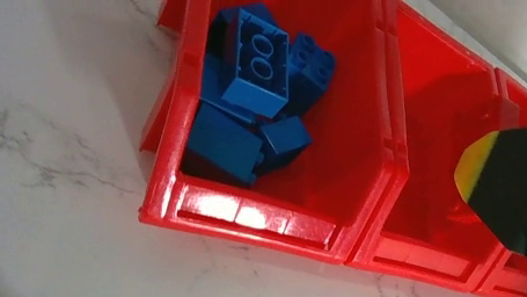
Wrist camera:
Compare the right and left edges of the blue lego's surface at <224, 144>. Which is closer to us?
the left edge

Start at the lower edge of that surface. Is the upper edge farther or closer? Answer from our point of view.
farther

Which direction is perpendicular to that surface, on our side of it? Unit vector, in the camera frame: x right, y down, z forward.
(0.48, -0.43, -0.76)

